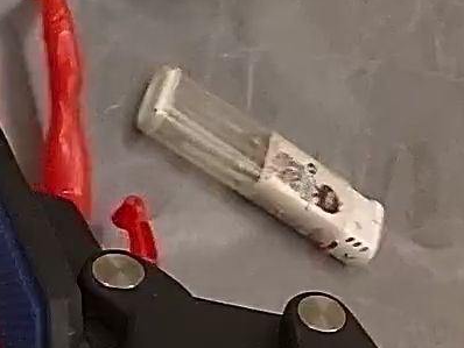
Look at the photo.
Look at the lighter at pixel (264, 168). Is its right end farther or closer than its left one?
Farther
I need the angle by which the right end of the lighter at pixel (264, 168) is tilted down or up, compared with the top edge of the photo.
34 deg down
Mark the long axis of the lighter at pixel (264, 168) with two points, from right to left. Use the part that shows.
(380, 248) and (144, 88)
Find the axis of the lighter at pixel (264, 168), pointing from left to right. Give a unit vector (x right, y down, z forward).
x=0.79, y=0.52, z=0.34
